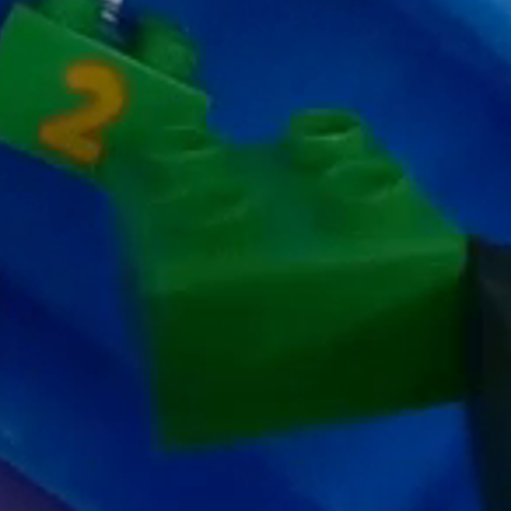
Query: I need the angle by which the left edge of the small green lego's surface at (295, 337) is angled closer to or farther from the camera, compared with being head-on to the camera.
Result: 3° closer
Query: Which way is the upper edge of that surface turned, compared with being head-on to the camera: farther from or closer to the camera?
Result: closer
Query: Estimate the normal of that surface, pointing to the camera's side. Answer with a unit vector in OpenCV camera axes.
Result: (0.03, 0.41, -0.91)
